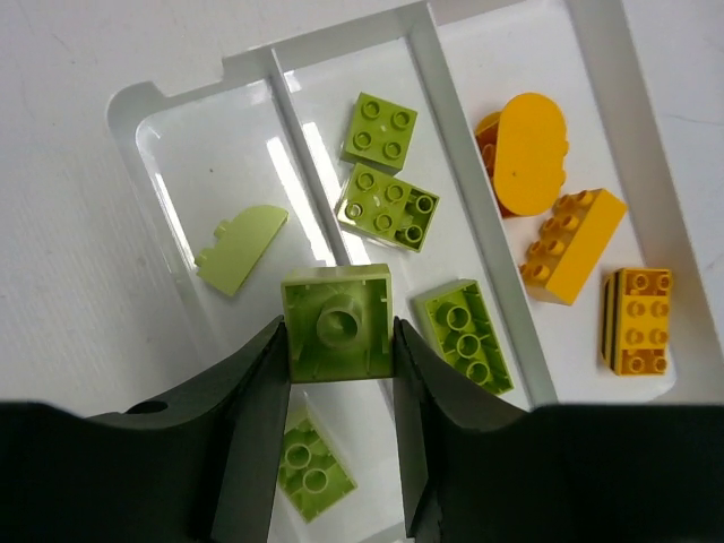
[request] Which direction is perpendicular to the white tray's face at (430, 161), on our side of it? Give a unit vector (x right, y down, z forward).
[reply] (0.17, 0.03, -0.98)
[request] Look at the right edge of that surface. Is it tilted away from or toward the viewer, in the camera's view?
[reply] Away
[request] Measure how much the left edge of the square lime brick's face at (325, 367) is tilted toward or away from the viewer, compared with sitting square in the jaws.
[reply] Toward by 4°
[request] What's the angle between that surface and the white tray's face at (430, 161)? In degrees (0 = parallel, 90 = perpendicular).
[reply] 7°
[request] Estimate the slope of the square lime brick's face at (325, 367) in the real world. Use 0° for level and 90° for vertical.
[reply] 6°
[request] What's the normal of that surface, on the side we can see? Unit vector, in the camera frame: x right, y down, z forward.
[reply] (0.06, 0.06, -1.00)
